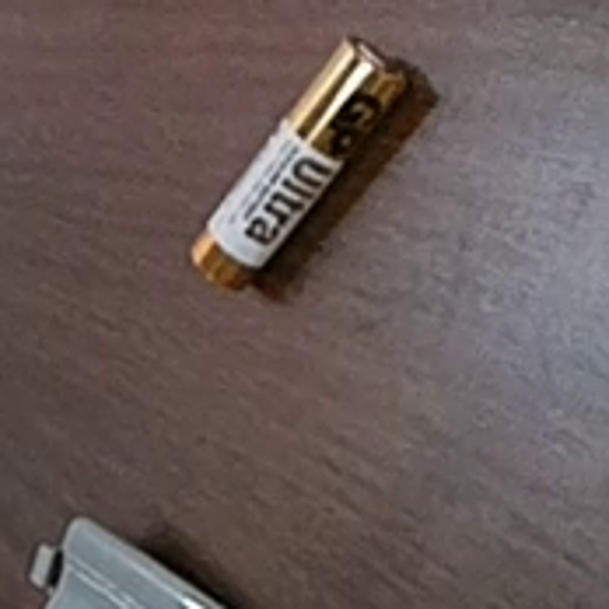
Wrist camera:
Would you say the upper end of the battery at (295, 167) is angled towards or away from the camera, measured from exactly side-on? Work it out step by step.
Ends: upper (381, 54); lower (209, 279)
Axis, lower to upper (right, down, forward): [0.60, -0.71, -0.37]
Result: Towards.
